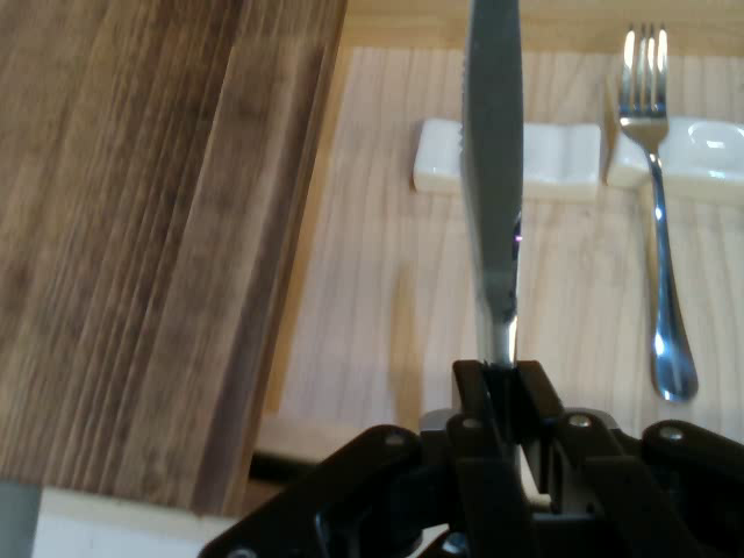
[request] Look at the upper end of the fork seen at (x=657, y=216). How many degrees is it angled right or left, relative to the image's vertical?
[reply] 6 degrees left
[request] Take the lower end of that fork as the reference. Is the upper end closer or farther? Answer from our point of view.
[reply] farther
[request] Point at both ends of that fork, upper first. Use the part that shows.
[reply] (x=638, y=25) and (x=677, y=401)
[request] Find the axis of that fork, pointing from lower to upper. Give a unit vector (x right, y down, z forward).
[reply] (0.02, -0.96, 0.28)
